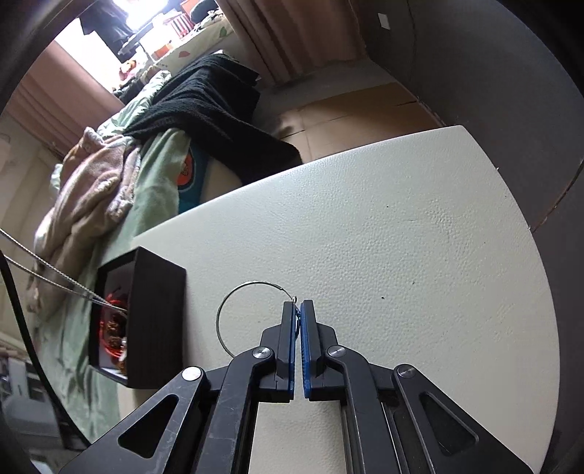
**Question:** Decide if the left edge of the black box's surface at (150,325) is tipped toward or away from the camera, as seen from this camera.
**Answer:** Toward

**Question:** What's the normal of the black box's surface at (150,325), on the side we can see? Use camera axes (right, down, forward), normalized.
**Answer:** [0.93, -0.23, -0.28]

